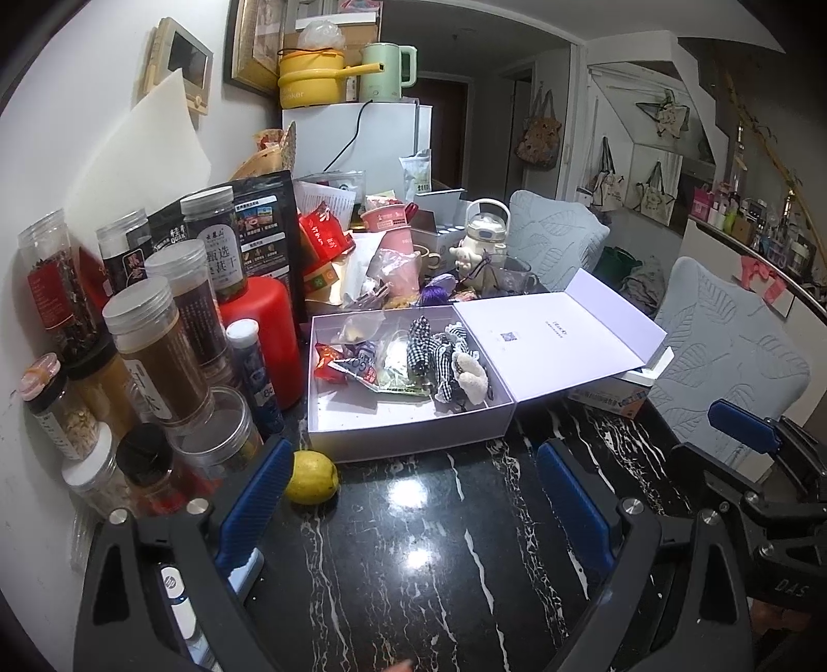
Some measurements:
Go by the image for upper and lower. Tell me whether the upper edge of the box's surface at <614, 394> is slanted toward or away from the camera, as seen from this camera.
toward
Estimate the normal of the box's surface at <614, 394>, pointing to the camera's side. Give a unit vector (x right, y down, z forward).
(-0.42, 0.48, -0.77)
